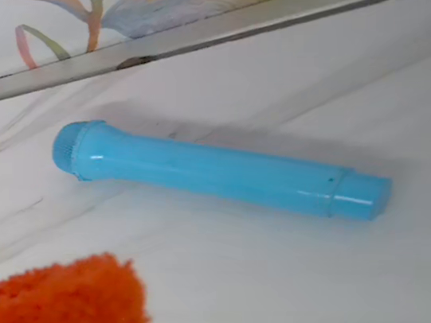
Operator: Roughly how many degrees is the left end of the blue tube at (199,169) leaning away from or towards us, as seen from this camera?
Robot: away from us by 22°
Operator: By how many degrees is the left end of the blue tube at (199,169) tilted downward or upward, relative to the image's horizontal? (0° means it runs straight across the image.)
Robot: upward by 10°
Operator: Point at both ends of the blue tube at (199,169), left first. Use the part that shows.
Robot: (54,142) and (386,203)
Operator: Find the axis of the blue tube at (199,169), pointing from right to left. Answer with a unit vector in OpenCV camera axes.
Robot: (-0.91, -0.25, 0.34)
